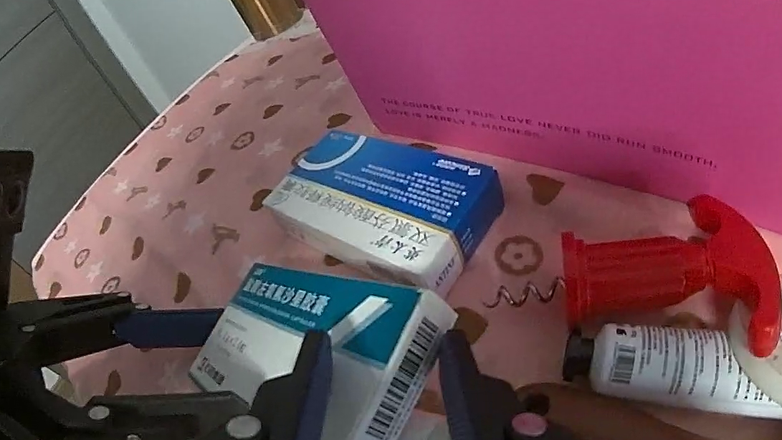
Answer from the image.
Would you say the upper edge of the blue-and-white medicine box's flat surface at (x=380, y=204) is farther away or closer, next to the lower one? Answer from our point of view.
Farther away
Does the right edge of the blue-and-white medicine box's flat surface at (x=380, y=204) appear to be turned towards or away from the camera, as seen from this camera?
Towards the camera
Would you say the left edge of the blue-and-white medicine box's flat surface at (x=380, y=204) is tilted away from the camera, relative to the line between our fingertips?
Yes
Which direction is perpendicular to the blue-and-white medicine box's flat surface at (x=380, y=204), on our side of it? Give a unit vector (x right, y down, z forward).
x=-0.35, y=-0.61, z=-0.71
